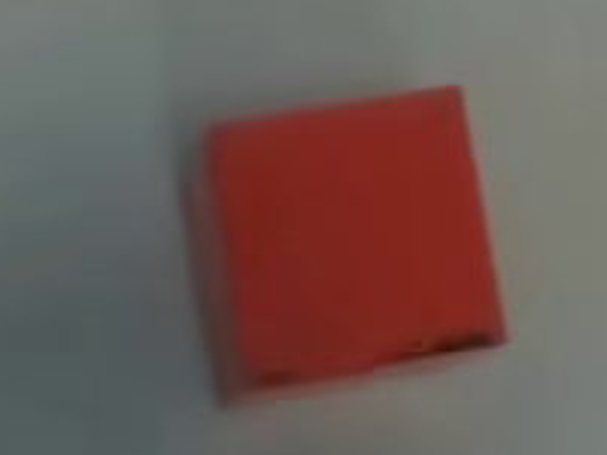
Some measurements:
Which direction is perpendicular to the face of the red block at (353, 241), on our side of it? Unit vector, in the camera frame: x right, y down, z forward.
[0.08, -0.23, -0.97]

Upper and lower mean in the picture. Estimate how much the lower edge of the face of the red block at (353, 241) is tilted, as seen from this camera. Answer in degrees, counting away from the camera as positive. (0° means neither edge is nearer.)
-13

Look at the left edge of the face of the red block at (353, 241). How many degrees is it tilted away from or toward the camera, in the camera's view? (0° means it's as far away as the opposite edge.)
toward by 6 degrees

